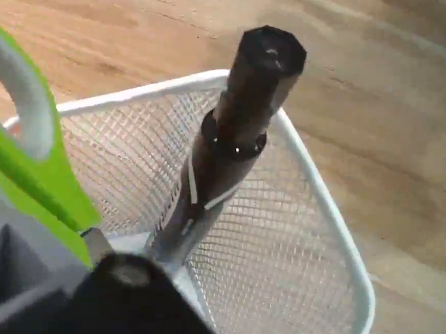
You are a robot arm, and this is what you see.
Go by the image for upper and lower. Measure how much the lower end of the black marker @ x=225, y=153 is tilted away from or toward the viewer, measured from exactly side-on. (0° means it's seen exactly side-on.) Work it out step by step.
Ends: lower x=160, y=270; upper x=283, y=30
Axis, upper to lower (right, down, forward): [-0.25, 0.48, 0.84]
Result: away from the viewer by 61°
